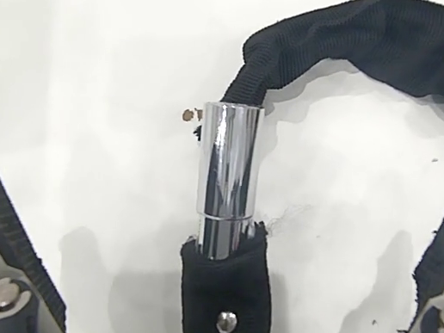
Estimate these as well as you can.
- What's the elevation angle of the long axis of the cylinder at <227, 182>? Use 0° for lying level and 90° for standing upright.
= 29 deg
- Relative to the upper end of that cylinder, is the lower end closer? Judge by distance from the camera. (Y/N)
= N
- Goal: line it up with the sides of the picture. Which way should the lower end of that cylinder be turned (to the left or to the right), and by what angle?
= Turn it 3 deg right
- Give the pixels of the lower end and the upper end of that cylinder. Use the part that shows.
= <223, 260> and <231, 103>
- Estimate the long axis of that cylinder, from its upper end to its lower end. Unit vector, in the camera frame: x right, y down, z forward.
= x=-0.05, y=0.99, z=0.16
